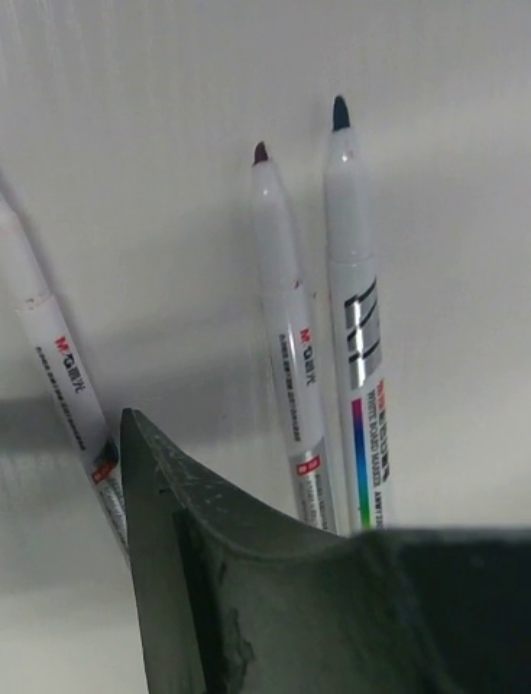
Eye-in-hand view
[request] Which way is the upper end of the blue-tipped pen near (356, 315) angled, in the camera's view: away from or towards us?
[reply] Towards.
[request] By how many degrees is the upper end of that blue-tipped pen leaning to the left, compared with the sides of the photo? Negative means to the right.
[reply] 5
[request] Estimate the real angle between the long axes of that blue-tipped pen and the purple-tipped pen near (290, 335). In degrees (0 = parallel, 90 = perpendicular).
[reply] 1 deg.
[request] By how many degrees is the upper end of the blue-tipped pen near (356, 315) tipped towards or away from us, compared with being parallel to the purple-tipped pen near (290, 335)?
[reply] Away by 1 deg.
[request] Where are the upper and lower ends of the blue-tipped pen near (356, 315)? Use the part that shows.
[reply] (338, 96) and (373, 532)
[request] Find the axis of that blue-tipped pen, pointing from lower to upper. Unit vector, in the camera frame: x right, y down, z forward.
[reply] (-0.12, -0.93, -0.36)
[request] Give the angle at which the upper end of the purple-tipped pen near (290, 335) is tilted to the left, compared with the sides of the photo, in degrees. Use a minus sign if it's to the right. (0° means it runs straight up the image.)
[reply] 8
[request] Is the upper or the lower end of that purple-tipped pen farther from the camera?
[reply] Lower.
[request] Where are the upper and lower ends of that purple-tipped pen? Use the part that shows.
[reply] (262, 141) and (316, 531)
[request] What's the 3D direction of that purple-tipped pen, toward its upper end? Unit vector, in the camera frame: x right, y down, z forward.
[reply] (-0.14, -0.92, -0.37)
